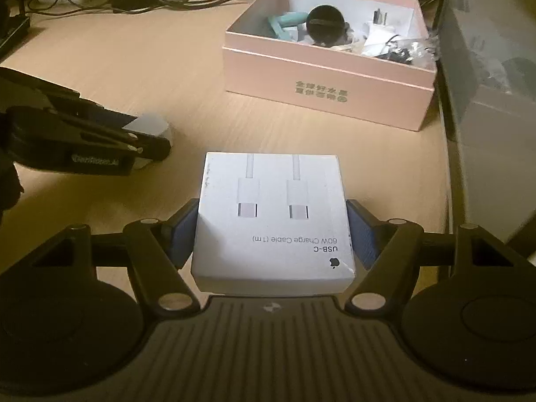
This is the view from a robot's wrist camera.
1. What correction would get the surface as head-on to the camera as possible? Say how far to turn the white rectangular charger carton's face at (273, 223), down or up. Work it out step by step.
Normal (right, down, forward): [0.01, -0.56, -0.83]
Result: Turn it 30° down.
